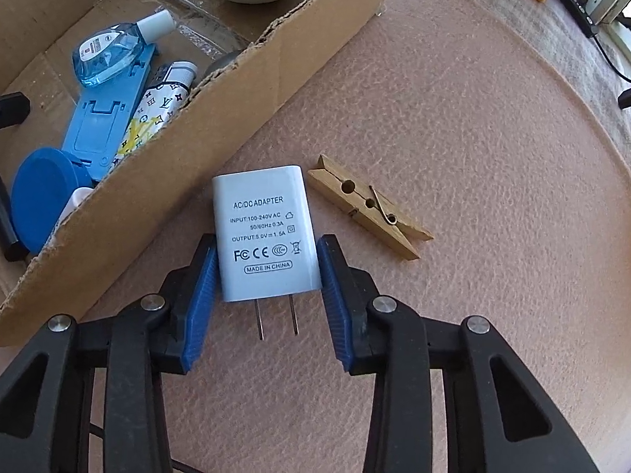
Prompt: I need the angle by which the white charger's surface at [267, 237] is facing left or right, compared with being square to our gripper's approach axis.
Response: Left by 2 degrees.

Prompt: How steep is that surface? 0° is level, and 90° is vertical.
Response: 1 degree.

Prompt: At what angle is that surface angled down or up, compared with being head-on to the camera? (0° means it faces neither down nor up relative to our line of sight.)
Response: Up by 7 degrees.

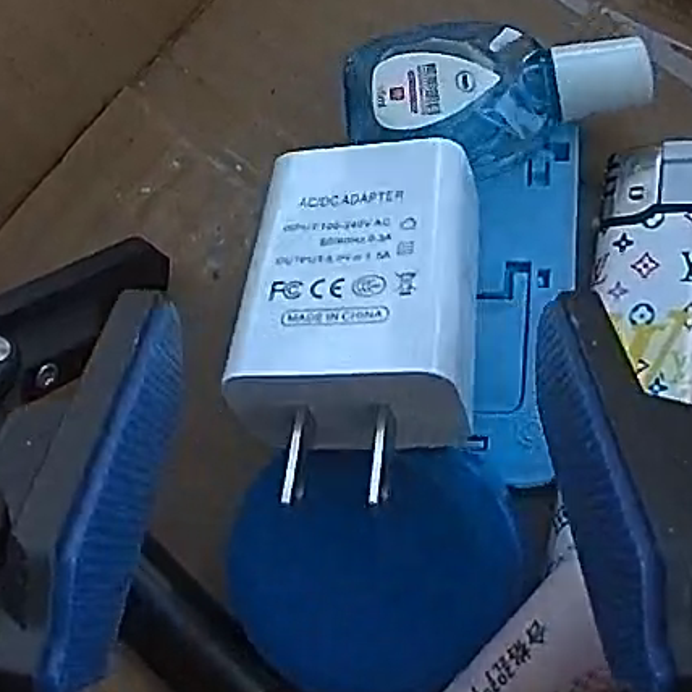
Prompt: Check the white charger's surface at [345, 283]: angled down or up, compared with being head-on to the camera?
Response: Up.

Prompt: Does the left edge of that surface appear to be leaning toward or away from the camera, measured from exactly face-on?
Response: Away from the camera.

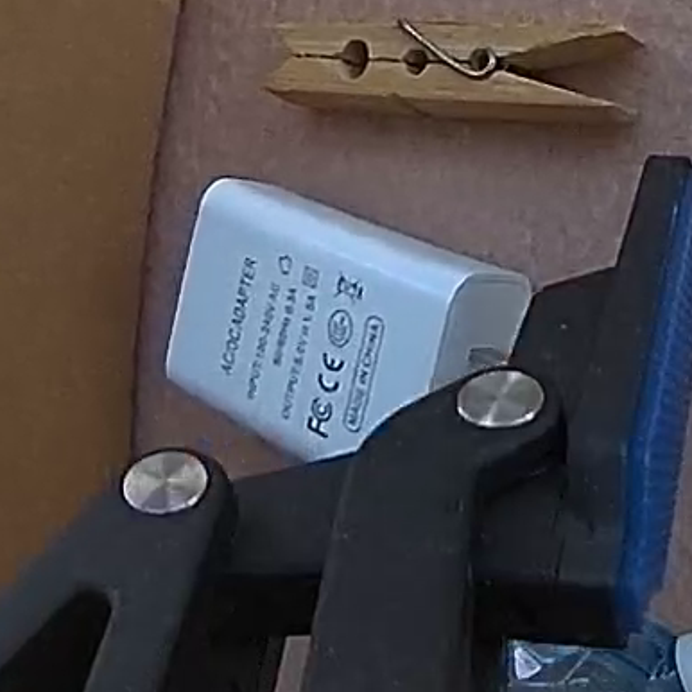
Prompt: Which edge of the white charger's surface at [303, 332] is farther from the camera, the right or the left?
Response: The left edge.

